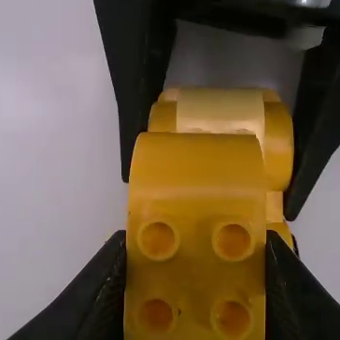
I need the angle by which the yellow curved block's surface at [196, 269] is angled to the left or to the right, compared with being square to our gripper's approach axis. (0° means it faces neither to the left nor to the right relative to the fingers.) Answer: 0°.
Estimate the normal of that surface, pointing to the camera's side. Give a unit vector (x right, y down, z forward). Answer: [-0.05, -0.03, -1.00]
